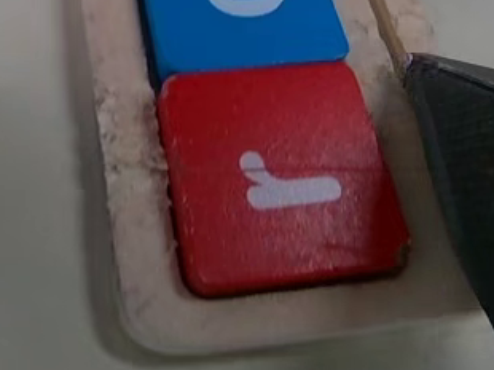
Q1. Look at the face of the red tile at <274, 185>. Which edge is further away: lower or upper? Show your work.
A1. Normal (right, down, forward): x=0.27, y=-0.31, z=-0.91
Result: Upper.

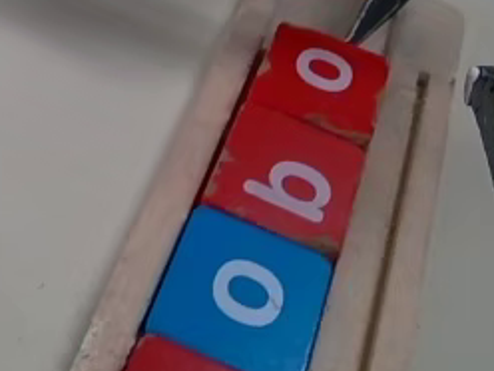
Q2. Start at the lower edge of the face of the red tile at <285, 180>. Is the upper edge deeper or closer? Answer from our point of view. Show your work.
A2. Normal (right, down, forward): x=0.22, y=-0.54, z=-0.81
Result: Deeper.

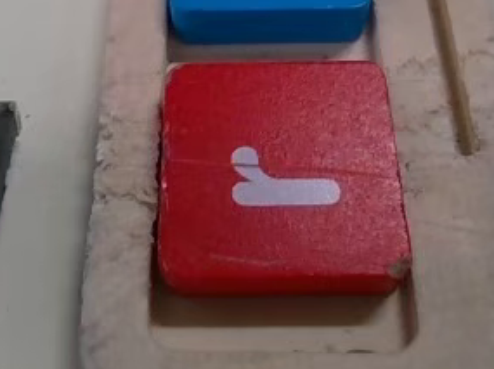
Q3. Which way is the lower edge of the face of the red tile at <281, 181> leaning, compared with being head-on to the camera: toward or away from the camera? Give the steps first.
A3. Normal (right, down, forward): x=0.01, y=-0.41, z=-0.91
Result: Toward.

